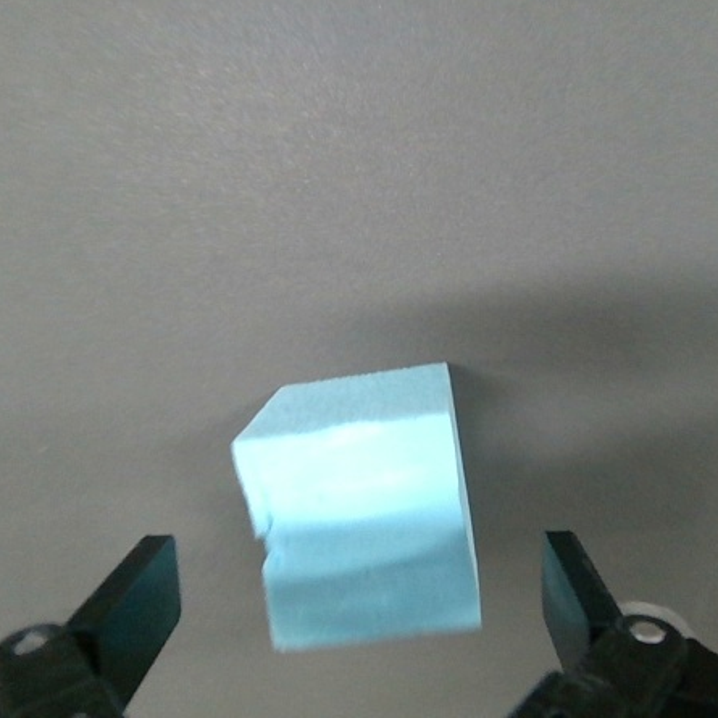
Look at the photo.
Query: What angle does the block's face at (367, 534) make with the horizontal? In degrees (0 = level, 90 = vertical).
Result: 4 deg
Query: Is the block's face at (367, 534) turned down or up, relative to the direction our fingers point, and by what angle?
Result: Down by 2 deg
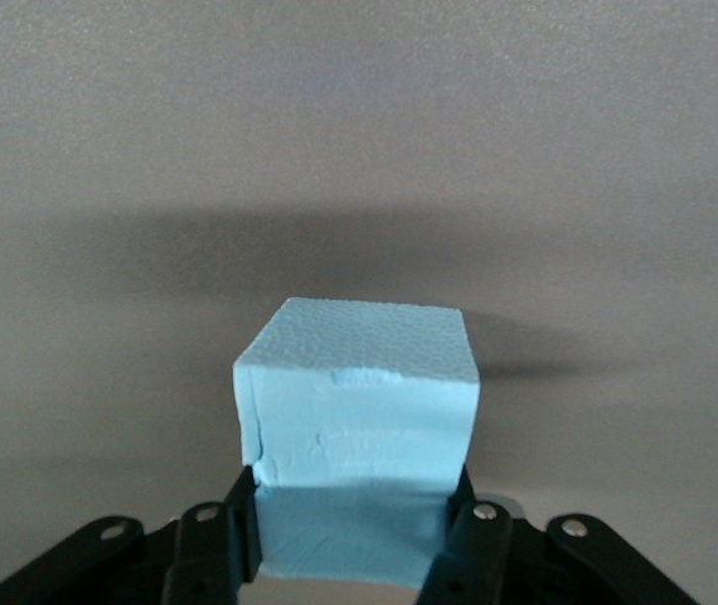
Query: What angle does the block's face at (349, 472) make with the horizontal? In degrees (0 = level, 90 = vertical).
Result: 5 deg
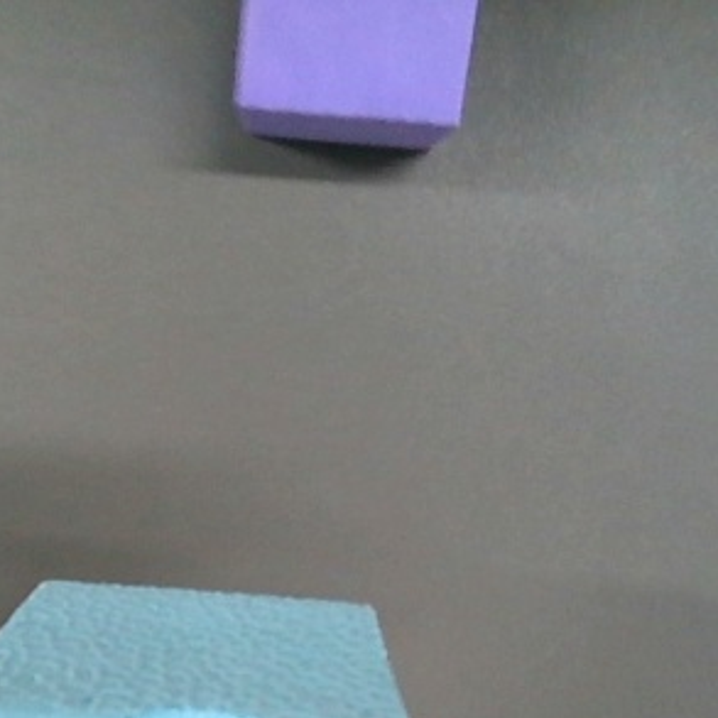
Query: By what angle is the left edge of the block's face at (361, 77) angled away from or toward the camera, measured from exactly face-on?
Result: 0 deg
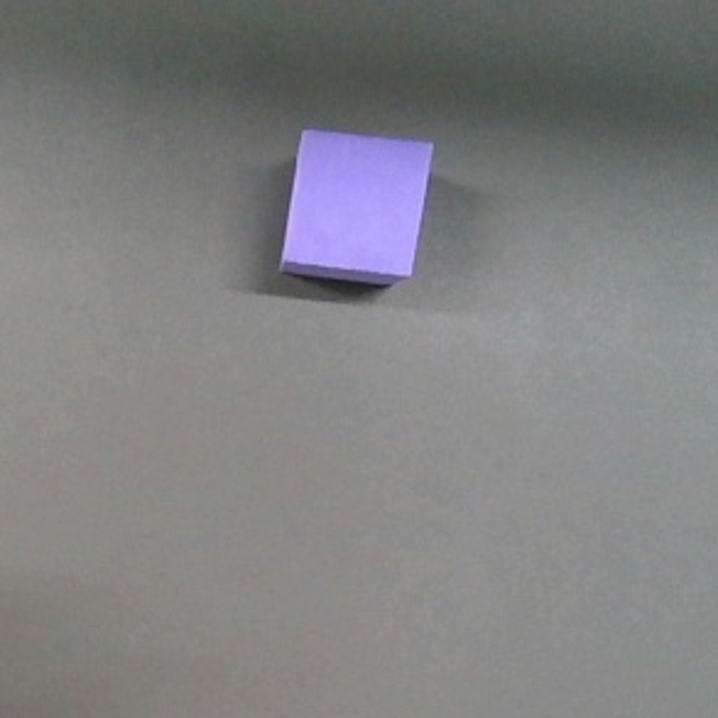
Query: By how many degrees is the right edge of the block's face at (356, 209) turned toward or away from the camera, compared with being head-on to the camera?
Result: Away by 3 deg
